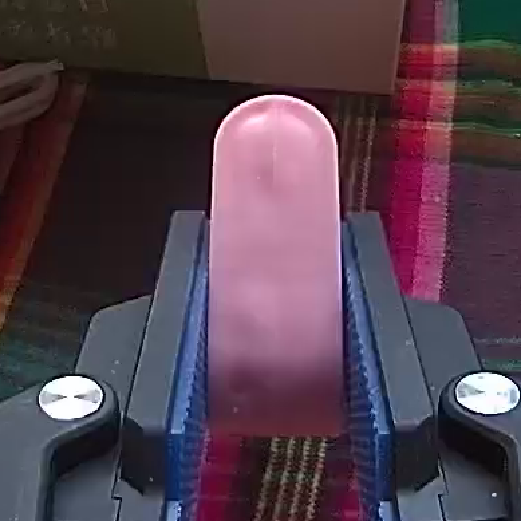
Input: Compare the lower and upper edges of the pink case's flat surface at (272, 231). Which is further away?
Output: The upper edge.
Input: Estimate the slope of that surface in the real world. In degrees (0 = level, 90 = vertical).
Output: 8 degrees.
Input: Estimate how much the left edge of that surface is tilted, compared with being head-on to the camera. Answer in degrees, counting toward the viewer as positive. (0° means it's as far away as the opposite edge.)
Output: -4
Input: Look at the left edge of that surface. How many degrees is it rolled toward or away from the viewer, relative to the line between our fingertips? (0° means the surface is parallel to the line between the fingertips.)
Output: 5 degrees away from the viewer.
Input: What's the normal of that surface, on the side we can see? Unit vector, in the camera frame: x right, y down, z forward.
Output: x=-0.08, y=-0.29, z=-0.95
